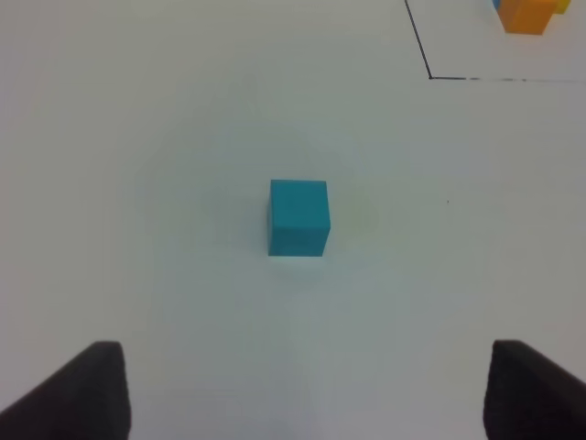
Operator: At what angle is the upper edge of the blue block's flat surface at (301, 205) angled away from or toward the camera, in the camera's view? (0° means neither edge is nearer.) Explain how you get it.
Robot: Normal (right, down, forward): (0.10, -0.57, -0.81)
Result: away from the camera by 37 deg
